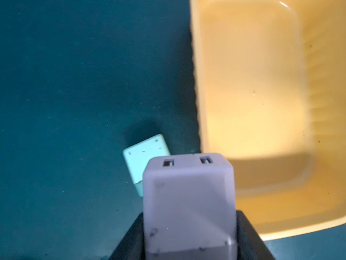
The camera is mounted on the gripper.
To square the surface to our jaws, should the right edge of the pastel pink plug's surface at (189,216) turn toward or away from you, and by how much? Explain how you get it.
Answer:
Normal (right, down, forward): x=0.00, y=0.06, z=-1.00
Line between the fingertips: x=0.99, y=0.00, z=-0.10
Result: turn it toward me by 6 degrees
